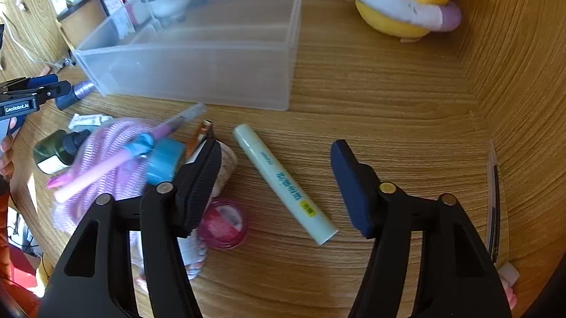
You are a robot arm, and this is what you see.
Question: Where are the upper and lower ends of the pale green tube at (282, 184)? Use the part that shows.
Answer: (238, 126) and (329, 238)

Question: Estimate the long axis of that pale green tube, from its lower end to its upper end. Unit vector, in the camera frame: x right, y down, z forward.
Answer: [-0.58, -0.70, 0.42]

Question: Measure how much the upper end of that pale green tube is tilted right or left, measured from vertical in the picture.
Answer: 39° left

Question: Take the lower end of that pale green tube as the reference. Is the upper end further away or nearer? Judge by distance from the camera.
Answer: further away

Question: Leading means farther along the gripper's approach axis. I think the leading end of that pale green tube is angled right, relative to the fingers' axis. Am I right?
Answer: no

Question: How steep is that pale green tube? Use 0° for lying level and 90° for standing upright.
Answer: 2°

